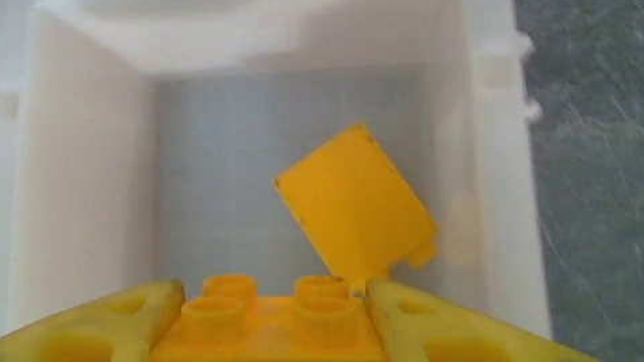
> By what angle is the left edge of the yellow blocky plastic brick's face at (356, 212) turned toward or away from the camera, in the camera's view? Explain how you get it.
Normal (right, down, forward): x=-0.09, y=-0.04, z=-1.00
Result: 1 deg away from the camera
